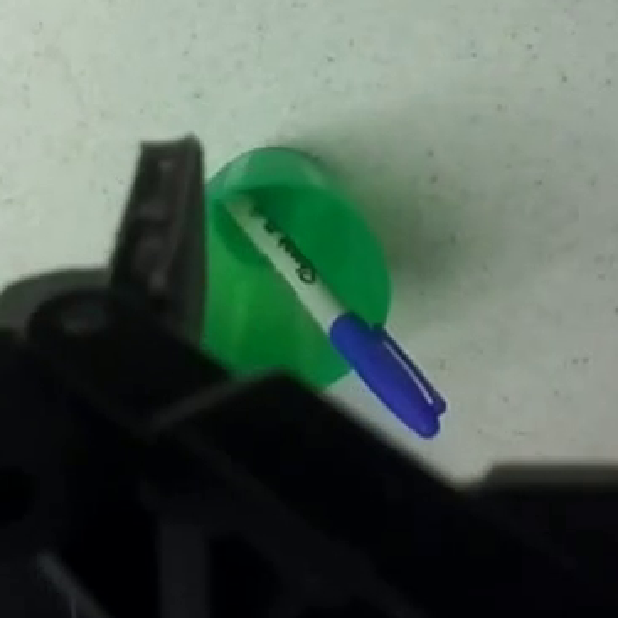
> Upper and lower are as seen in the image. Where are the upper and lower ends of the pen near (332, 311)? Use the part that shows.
(231, 198) and (439, 429)
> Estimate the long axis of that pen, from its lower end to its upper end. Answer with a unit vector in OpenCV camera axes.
x=-0.54, y=-0.60, z=0.59
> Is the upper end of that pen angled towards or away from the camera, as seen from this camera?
Away from the camera
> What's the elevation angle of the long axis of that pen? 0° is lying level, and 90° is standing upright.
54°
